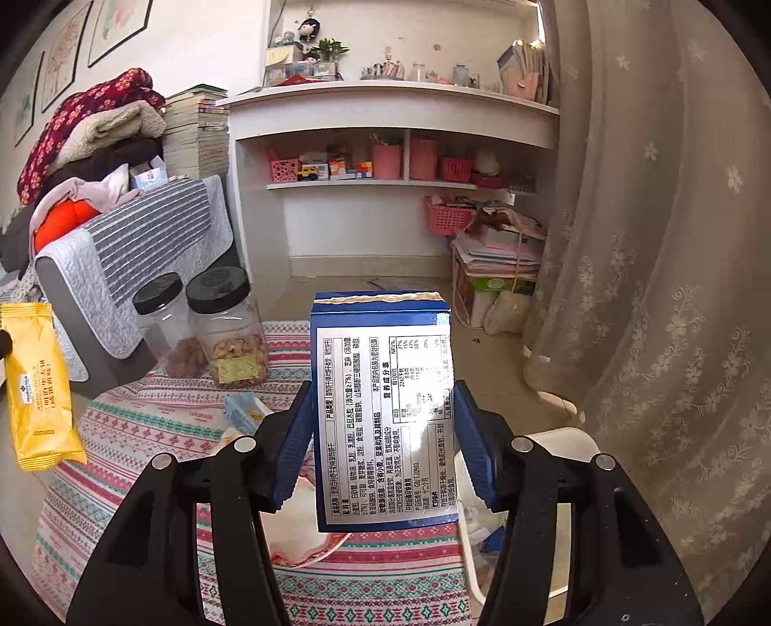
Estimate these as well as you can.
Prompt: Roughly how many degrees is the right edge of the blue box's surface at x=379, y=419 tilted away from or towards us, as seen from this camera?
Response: away from us by 4°

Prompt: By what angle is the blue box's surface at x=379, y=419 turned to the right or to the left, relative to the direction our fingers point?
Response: to the right by 6°

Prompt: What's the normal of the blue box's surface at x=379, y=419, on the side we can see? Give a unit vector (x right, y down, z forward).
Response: x=0.10, y=-0.28, z=-0.95

